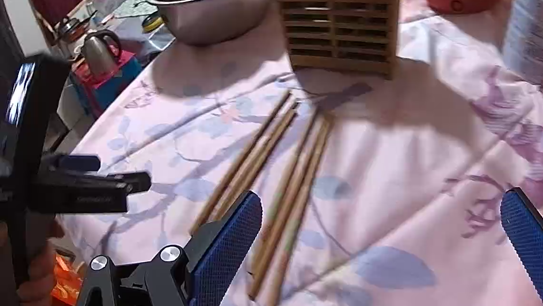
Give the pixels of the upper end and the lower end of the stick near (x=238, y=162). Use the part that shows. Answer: (x=290, y=91) and (x=191, y=235)
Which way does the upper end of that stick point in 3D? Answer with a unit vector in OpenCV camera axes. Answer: x=0.51, y=-0.75, z=0.42
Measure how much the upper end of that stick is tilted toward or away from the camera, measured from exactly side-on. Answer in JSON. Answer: {"direction": "away", "degrees": 21}
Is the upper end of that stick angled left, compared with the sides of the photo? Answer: No.
